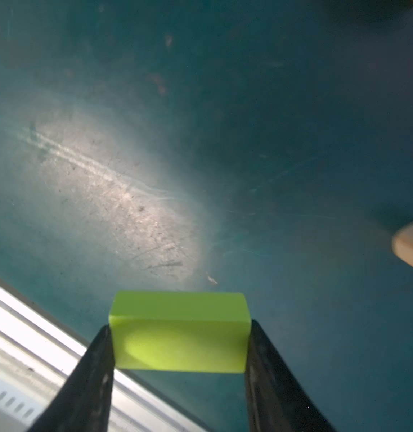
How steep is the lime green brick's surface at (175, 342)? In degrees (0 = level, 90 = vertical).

2 deg.

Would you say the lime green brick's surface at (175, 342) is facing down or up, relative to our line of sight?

Down.

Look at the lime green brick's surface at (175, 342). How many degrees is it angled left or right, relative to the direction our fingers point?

Left by 3 deg.

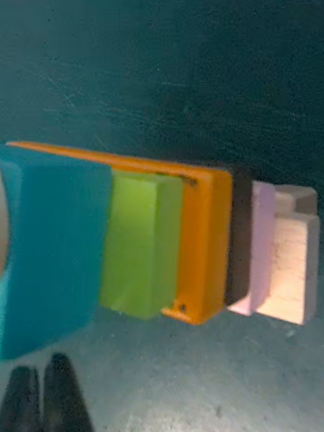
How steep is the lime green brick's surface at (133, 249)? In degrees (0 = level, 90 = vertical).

7 deg.

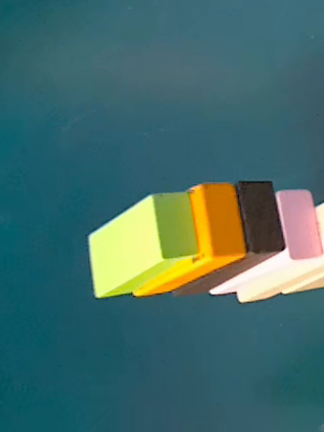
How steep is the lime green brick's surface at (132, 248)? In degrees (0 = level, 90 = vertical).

1 deg.

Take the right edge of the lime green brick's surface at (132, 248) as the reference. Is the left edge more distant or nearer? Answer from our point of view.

More distant.

